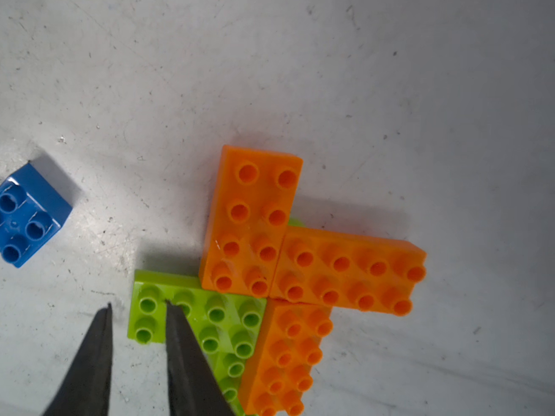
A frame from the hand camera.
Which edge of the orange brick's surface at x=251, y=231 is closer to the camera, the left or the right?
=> the left edge
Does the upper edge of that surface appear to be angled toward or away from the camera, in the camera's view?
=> toward the camera
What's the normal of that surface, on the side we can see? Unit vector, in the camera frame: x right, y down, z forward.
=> [0.35, 0.36, -0.87]
